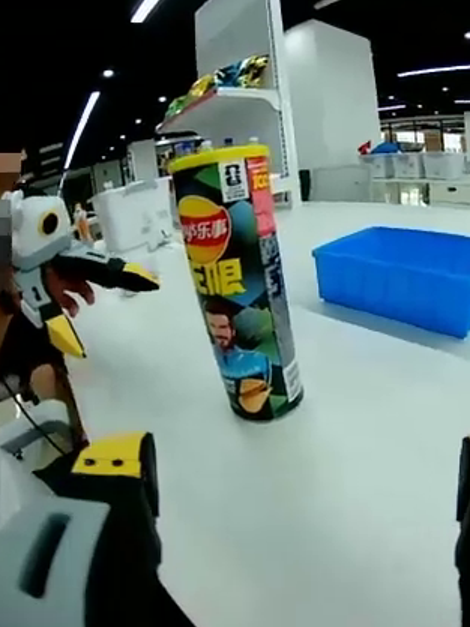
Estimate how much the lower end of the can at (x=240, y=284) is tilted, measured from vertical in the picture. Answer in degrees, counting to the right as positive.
11
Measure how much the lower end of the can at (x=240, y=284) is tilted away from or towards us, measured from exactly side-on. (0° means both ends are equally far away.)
away by 25°
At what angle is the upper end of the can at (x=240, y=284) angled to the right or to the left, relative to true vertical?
0°
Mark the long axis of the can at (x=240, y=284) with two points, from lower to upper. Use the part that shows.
(x=272, y=420) and (x=218, y=147)
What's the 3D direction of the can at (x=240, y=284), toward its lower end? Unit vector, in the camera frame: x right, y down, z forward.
x=0.20, y=0.88, z=0.42
